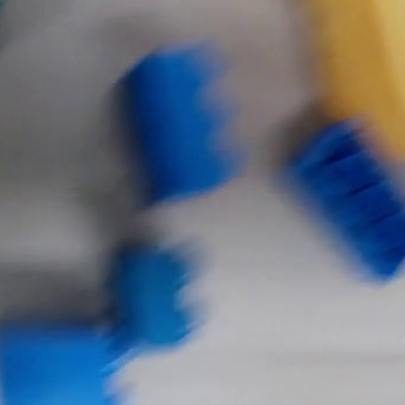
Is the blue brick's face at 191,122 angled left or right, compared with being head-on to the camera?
Right.

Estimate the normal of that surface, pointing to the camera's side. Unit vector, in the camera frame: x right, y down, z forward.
[0.41, -0.06, -0.91]

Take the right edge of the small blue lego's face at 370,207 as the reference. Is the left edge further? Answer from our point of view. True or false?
False.

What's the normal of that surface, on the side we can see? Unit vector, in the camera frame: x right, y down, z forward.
[0.29, 0.00, -0.96]

